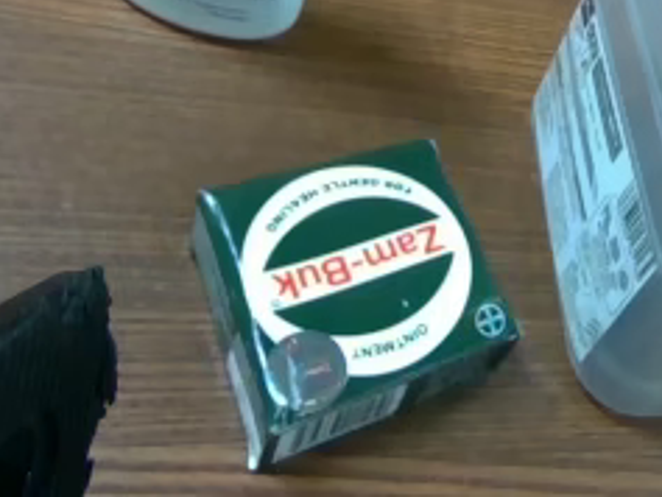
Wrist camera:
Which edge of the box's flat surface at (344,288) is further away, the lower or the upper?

upper

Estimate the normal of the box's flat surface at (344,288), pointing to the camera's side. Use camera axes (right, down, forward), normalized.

[0.11, -0.43, -0.90]

